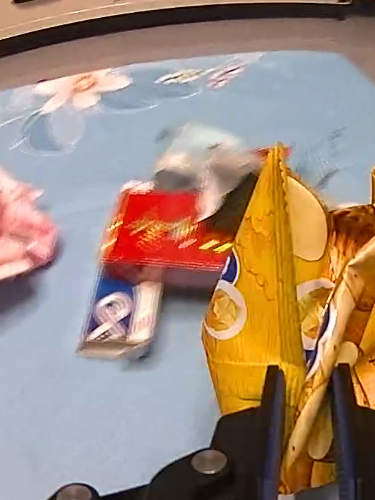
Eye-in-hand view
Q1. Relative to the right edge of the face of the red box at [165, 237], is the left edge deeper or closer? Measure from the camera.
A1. Deeper

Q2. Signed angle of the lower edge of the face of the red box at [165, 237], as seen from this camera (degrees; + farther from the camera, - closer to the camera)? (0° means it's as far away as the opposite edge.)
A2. -41

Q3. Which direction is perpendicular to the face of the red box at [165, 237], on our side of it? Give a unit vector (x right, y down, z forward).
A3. [-0.09, -0.63, -0.77]

